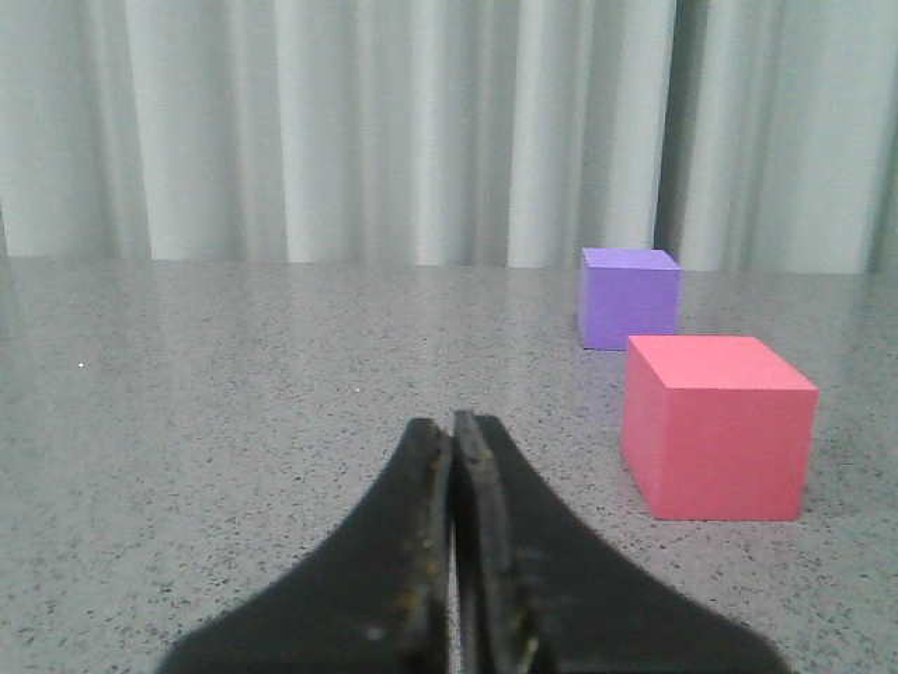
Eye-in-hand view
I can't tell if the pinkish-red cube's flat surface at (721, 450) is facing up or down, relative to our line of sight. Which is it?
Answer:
Down.
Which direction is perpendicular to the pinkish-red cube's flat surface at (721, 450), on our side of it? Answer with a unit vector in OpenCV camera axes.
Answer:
x=-0.03, y=0.35, z=-0.94
